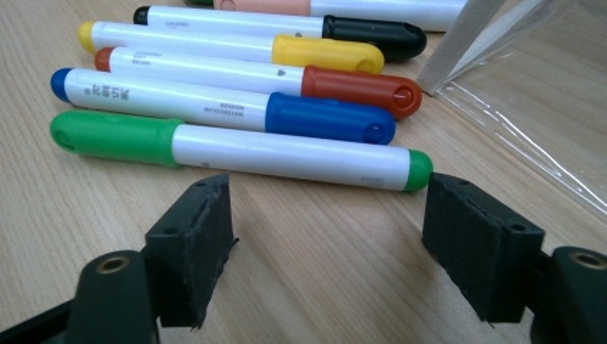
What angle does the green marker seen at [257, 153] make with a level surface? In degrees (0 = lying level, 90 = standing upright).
1 degree.
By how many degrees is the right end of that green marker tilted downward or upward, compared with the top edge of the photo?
Down by 7 degrees.
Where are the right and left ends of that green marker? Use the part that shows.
[431, 174] and [50, 128]
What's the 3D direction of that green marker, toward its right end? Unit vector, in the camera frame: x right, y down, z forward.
[0.99, 0.12, -0.03]
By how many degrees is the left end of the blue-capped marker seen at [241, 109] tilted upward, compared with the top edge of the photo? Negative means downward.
7
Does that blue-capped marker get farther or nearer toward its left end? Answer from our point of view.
Farther.
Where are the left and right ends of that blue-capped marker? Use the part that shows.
[50, 84] and [394, 129]
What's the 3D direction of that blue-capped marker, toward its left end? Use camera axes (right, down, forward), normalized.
[-0.99, -0.15, 0.09]
